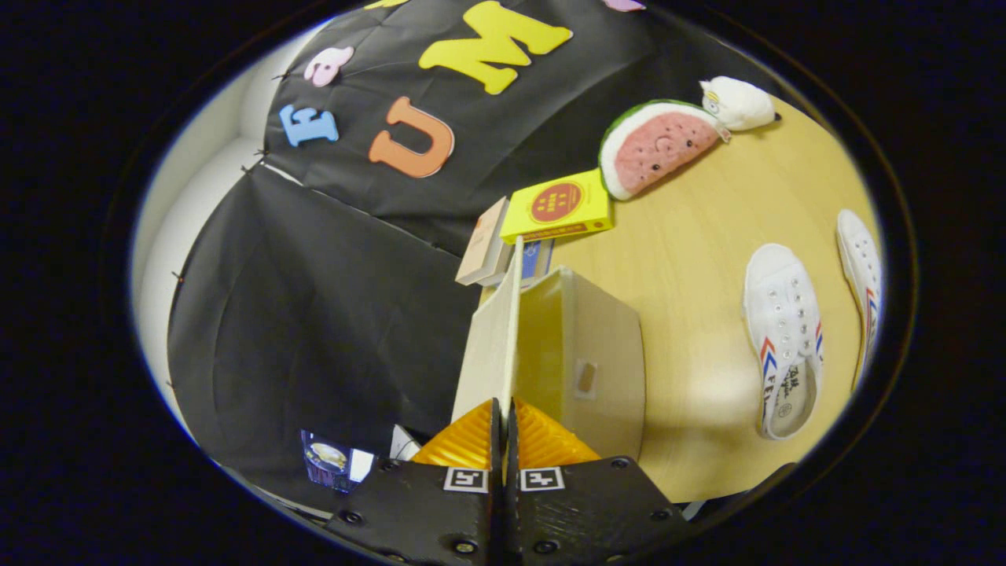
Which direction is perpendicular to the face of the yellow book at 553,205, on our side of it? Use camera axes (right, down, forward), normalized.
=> x=-0.61, y=-0.42, z=-0.68
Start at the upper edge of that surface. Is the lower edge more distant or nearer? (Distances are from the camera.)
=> nearer
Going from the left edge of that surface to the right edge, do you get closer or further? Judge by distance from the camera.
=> closer
